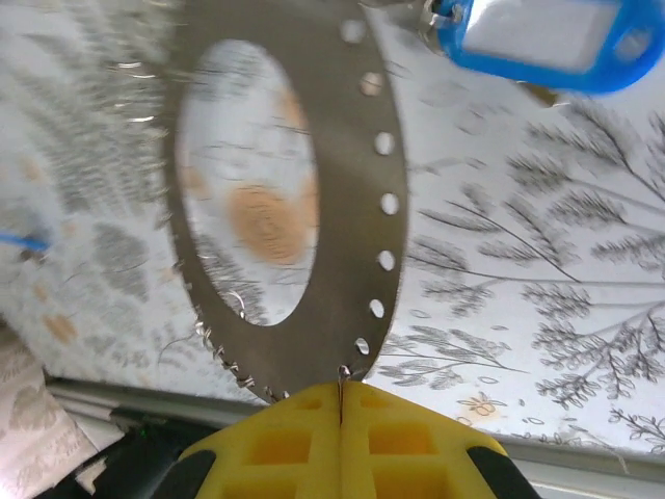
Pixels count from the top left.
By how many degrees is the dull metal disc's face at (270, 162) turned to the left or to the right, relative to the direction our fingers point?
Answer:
31° left.
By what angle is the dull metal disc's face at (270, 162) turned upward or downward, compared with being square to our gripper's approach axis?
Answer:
8° down.
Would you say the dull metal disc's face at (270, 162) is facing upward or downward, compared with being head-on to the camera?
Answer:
Down.
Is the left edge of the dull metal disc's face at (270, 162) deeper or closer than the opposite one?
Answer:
Deeper.
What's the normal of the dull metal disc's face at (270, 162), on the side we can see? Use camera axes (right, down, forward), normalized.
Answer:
x=-0.51, y=0.48, z=-0.71
